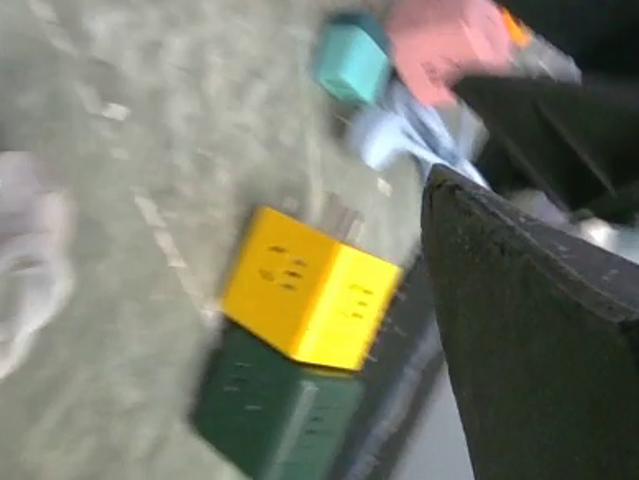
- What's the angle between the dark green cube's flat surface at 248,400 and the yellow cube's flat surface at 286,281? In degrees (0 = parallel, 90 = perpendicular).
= 3°
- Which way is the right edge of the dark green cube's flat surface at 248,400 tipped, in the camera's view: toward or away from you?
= toward
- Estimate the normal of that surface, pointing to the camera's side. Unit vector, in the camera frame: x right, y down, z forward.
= (-0.52, -0.17, -0.84)
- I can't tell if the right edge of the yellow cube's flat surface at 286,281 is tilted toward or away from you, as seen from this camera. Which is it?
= toward
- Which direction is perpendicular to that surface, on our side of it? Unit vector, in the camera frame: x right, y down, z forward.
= (-0.51, -0.23, -0.83)
